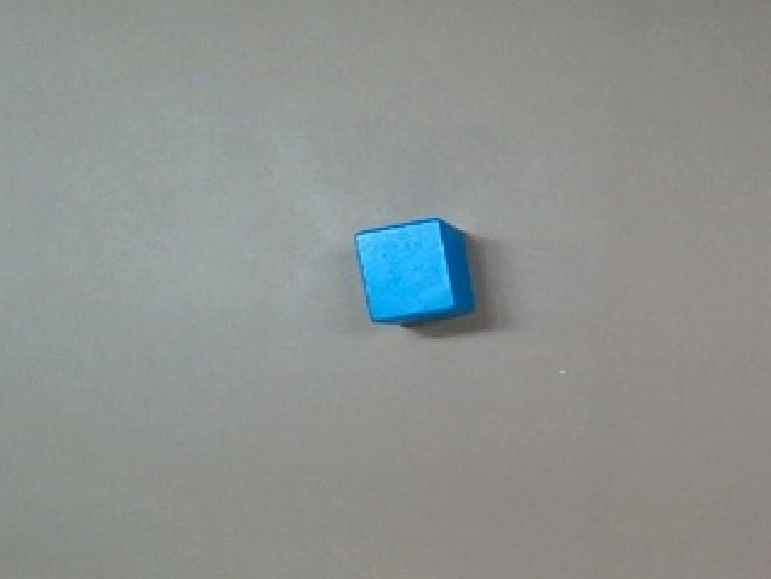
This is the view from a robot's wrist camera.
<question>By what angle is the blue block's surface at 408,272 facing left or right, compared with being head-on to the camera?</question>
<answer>16 degrees left.</answer>
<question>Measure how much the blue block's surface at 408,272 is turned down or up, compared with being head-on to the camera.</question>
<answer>4 degrees up.</answer>
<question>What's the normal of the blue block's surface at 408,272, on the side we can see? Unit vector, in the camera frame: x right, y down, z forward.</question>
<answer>x=-0.29, y=-0.04, z=-0.95</answer>
